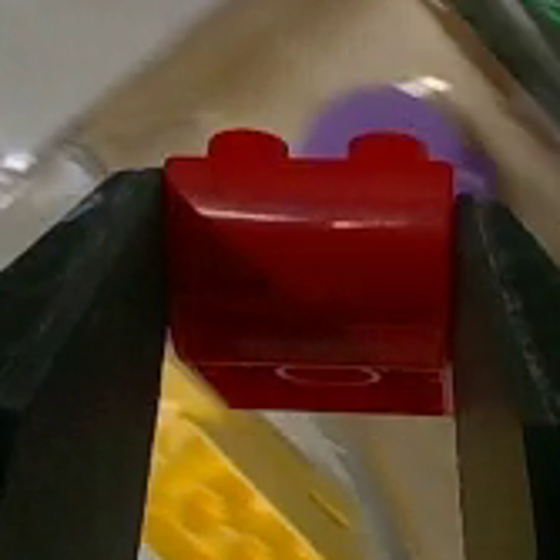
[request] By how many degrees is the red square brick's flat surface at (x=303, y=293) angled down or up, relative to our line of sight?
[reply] 38° down
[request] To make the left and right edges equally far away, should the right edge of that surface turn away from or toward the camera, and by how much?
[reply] turn it 7° away from the camera
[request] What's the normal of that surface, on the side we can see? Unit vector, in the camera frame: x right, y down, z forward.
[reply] [-0.11, 0.61, -0.79]
